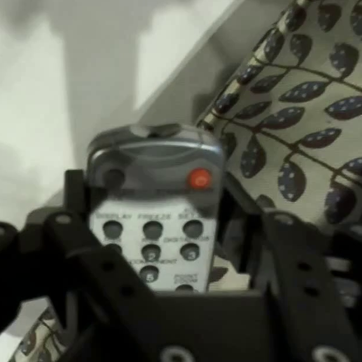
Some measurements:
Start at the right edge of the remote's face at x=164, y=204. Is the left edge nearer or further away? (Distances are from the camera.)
Nearer
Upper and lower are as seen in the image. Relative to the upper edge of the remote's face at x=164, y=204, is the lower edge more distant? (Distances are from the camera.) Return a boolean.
True
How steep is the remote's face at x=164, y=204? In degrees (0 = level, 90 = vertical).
5 degrees
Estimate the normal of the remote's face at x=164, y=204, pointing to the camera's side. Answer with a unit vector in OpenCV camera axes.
[0.22, 0.41, -0.89]
